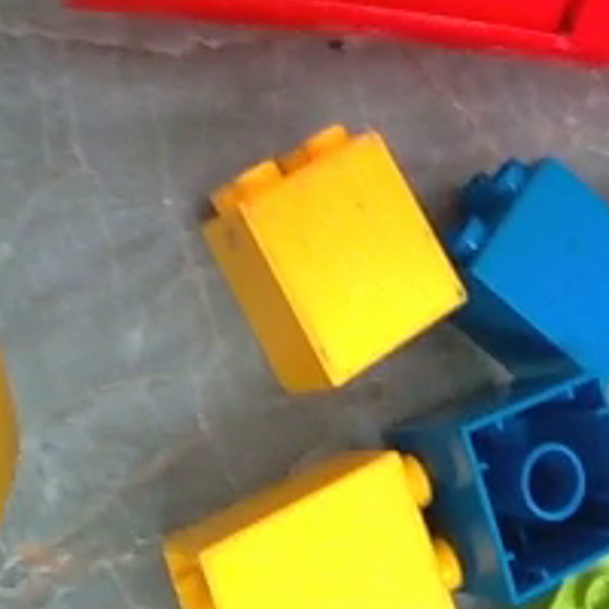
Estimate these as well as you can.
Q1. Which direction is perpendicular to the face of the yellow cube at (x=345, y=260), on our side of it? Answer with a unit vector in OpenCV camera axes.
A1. (0.28, -0.10, -0.95)

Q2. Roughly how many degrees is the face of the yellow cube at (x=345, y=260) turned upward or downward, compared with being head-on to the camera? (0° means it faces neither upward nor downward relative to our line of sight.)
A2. upward by 8 deg

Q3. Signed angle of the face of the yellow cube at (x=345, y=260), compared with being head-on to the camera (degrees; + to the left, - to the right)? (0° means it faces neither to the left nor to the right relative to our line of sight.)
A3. -18

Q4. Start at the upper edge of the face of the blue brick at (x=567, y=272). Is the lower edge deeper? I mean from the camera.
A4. no

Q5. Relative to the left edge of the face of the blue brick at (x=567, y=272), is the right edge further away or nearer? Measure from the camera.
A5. further away

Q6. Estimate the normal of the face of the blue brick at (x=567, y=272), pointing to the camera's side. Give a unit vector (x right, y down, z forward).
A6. (0.27, -0.09, -0.96)

